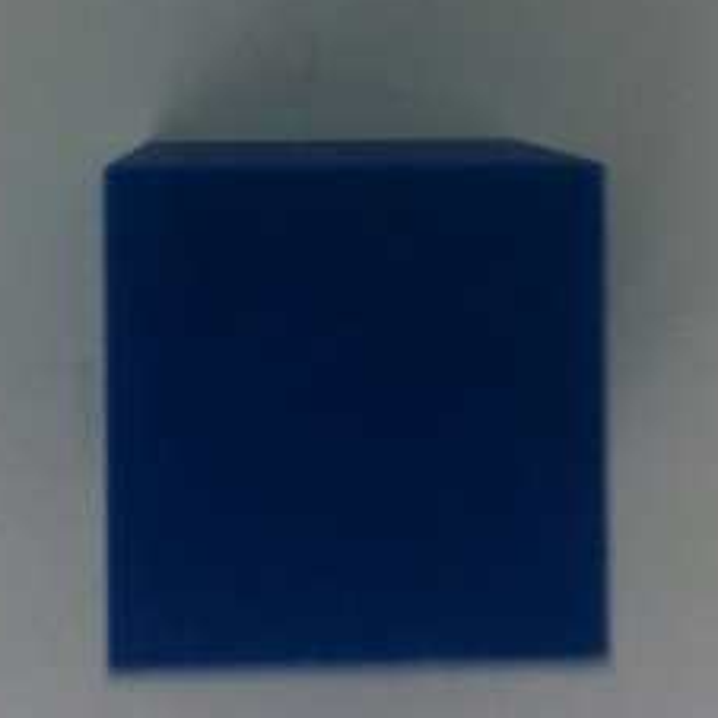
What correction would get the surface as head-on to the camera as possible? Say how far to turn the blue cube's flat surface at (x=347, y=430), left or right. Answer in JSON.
{"turn": "left", "degrees": 2}
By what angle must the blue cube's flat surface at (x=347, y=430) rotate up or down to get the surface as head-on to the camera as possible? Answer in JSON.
{"turn": "up", "degrees": 11}
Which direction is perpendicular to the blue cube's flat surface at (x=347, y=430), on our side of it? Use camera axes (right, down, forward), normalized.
[0.05, 0.15, -0.99]
